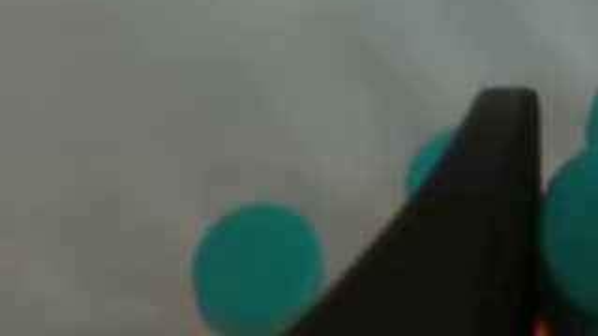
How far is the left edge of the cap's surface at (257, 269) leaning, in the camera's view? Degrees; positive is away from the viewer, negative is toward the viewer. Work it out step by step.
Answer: Normal (right, down, forward): x=0.00, y=-0.47, z=-0.88
Result: 2
